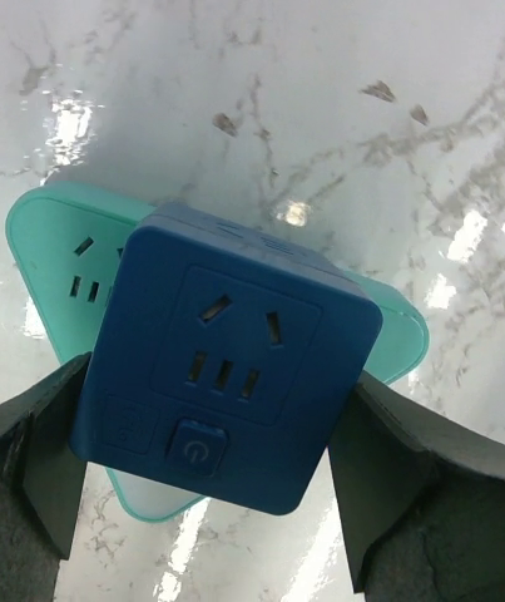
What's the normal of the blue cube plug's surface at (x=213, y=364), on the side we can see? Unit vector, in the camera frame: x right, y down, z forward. x=0.09, y=0.32, z=-0.94
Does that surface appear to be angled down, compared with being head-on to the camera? yes
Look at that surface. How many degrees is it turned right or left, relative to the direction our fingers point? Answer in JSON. {"direction": "right", "degrees": 1}
